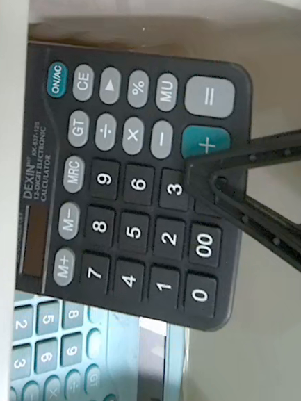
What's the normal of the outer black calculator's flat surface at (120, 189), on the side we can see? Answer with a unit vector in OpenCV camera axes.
(-0.11, 0.17, -0.98)
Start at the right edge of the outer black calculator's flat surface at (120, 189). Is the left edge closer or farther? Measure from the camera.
Farther.
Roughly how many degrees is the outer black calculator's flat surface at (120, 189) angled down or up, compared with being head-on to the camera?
Down by 9 degrees.
